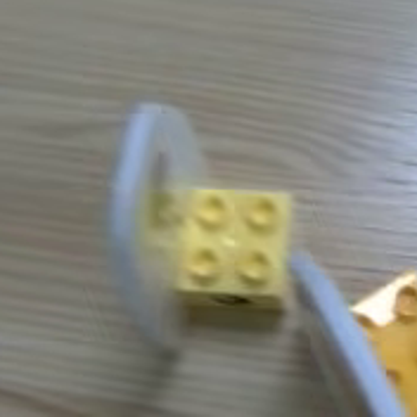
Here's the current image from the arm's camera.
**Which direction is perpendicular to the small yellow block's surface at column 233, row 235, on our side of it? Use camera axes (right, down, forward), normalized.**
(-0.23, -0.22, -0.95)

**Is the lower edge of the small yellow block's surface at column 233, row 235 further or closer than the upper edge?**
Closer.

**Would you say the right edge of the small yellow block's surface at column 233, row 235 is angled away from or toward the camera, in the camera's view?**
Toward.

